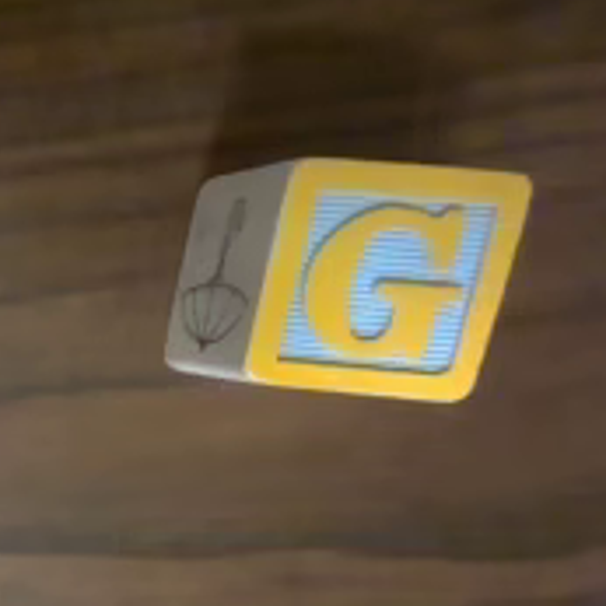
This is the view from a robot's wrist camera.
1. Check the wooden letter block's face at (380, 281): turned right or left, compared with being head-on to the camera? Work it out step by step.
Normal (right, down, forward): x=0.41, y=0.02, z=-0.91
Result: Right.
